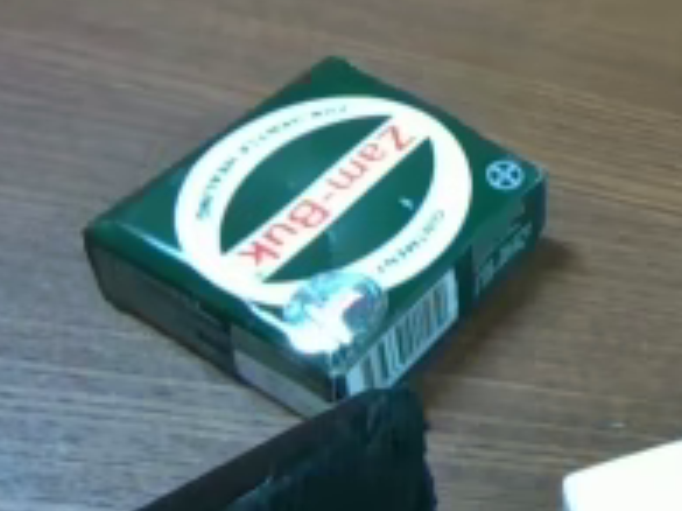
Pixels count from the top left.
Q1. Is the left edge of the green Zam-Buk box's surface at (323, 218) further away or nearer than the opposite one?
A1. further away

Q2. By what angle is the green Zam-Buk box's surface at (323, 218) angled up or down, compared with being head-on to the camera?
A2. 37° up

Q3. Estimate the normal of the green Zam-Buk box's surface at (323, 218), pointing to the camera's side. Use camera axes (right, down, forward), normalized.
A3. (-0.12, -0.58, -0.81)

